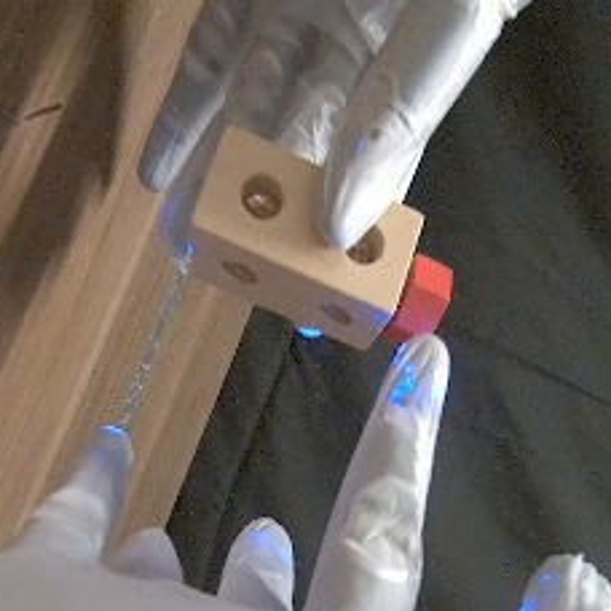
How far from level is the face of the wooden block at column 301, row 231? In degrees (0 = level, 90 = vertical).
83°

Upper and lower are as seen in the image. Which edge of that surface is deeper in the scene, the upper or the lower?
upper

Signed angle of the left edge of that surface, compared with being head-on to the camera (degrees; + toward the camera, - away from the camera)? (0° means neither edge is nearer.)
9

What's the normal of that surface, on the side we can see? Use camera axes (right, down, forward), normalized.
x=0.15, y=-0.36, z=-0.92

